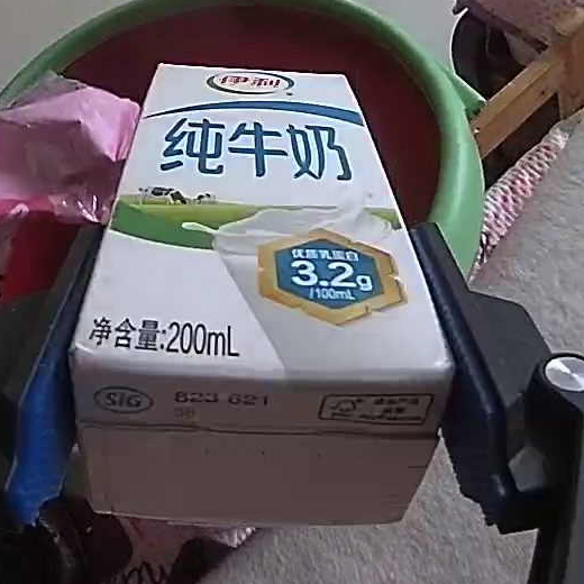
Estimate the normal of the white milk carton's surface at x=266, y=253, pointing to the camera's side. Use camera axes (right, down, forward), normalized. (0.07, -0.72, -0.69)
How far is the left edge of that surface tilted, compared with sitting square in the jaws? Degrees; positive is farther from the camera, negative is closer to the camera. -2
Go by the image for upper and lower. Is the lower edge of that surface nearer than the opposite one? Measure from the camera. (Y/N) Y
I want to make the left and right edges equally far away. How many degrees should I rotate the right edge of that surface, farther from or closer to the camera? turn it 4° closer to the camera
